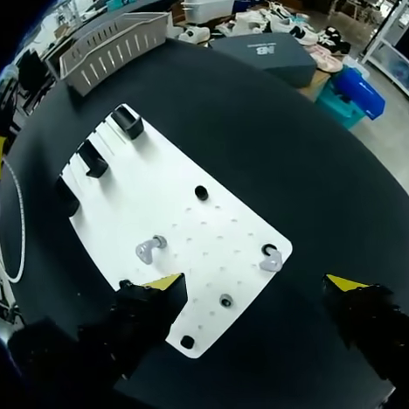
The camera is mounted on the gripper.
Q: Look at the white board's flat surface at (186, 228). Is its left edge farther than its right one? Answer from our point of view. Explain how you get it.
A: Normal (right, down, forward): [-0.14, -0.24, -0.96]
Result: yes
